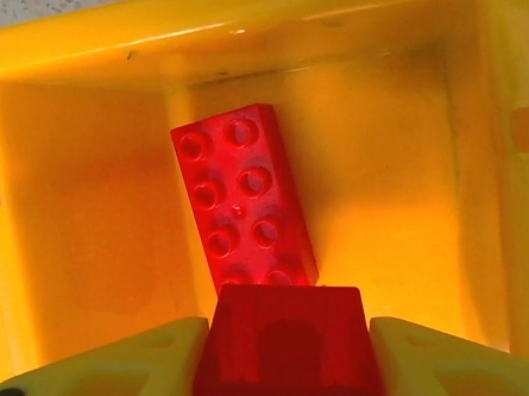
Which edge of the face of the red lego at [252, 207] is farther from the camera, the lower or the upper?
The lower edge
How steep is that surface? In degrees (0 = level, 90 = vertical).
4 degrees
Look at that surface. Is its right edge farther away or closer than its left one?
Closer
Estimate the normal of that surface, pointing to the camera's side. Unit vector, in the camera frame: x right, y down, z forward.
x=-0.23, y=0.19, z=-0.95
